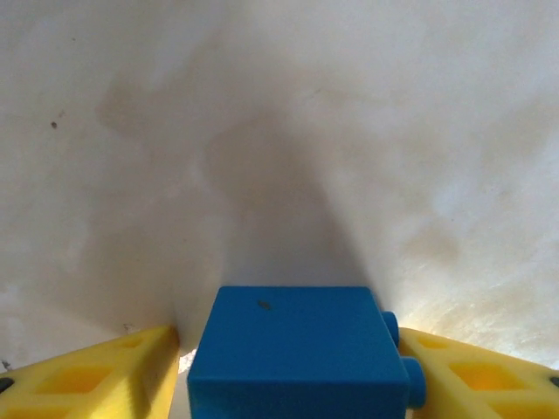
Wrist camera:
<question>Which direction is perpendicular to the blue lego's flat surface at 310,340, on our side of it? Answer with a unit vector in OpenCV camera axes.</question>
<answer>[-0.01, -0.95, -0.31]</answer>
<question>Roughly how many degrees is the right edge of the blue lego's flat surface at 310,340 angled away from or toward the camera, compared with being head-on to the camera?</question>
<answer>Away by 3 deg</answer>
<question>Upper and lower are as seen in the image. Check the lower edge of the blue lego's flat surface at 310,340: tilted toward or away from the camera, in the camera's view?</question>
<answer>Toward</answer>
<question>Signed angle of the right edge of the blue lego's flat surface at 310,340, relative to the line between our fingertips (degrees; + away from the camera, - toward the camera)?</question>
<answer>0</answer>
